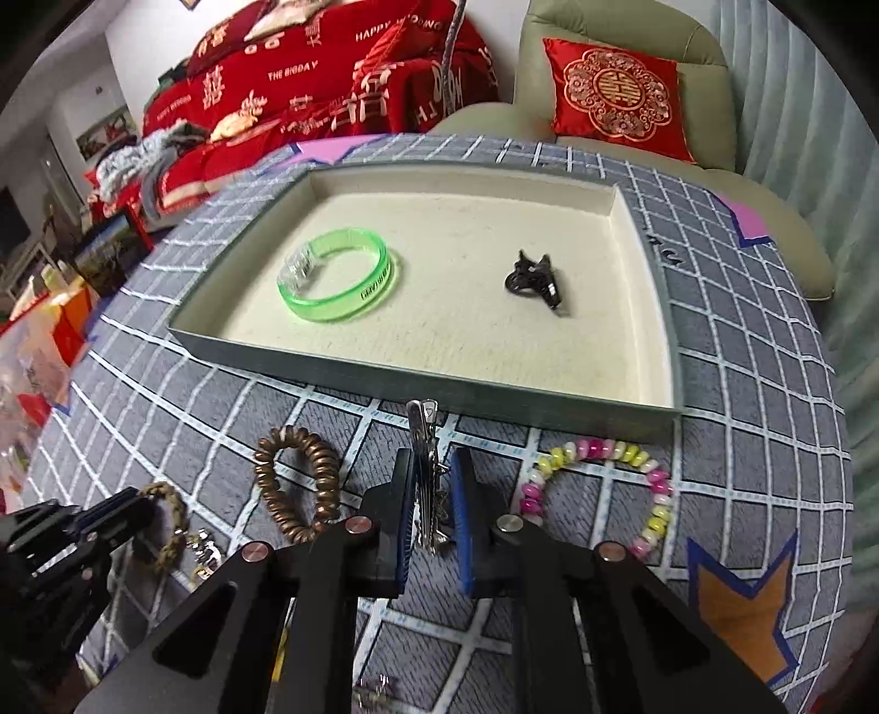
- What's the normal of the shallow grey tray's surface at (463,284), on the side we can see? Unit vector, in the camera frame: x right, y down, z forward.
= [-0.07, -0.57, -0.82]
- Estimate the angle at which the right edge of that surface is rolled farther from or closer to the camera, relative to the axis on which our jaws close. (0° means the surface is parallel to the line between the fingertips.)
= Closer by 5°
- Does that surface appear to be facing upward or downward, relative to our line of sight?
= Up
